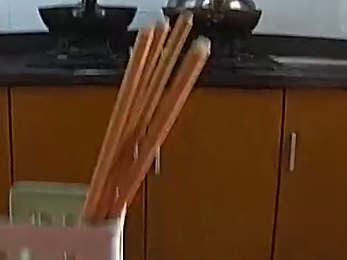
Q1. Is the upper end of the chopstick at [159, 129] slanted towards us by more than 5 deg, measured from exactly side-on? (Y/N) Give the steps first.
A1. Ends: upper [206, 38]; lower [112, 220]
Axis, lower to upper (right, down, forward): x=0.42, y=-0.78, z=-0.46
Result: Y

